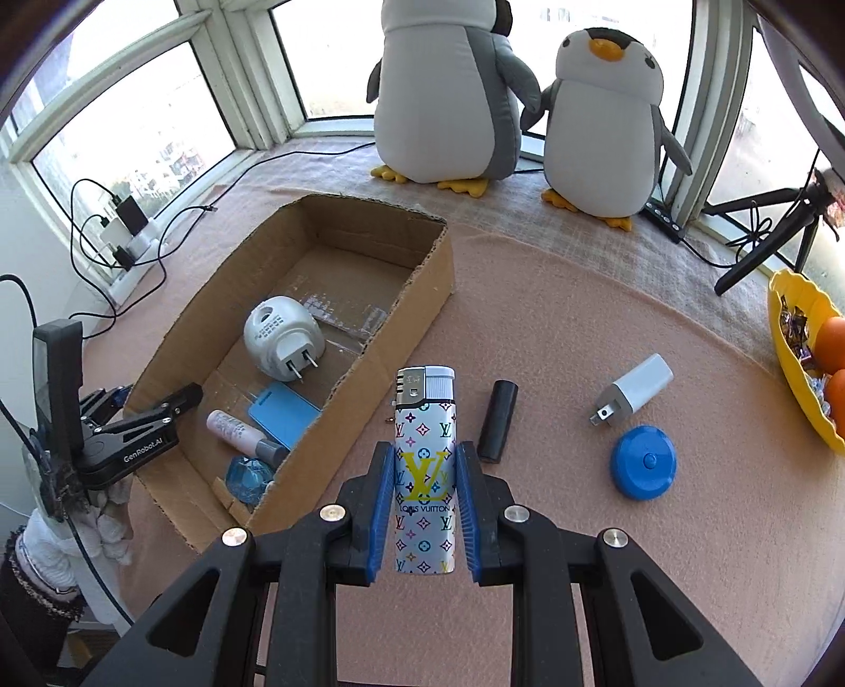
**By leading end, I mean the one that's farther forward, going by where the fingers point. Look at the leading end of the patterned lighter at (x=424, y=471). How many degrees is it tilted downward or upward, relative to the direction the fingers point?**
60° up

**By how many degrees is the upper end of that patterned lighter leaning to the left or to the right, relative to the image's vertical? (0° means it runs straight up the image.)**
1° right

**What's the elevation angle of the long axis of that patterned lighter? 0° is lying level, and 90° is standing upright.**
12°

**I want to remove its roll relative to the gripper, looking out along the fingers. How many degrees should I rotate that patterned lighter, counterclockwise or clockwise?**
turn it 1° CCW

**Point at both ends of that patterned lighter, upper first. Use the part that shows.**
(x=425, y=365) and (x=423, y=575)

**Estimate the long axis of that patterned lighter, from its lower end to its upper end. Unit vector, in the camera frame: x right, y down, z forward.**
(0.01, -0.94, 0.33)

